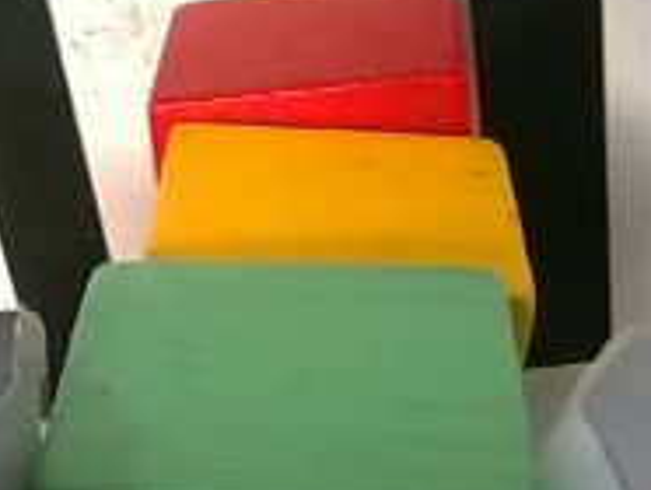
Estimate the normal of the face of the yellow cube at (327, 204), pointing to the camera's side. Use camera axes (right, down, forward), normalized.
(0.03, -0.84, -0.53)
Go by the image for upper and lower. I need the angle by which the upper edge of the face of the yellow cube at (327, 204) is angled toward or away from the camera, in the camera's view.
away by 59 degrees
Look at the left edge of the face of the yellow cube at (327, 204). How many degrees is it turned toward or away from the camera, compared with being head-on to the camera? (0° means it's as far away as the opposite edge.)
toward by 3 degrees
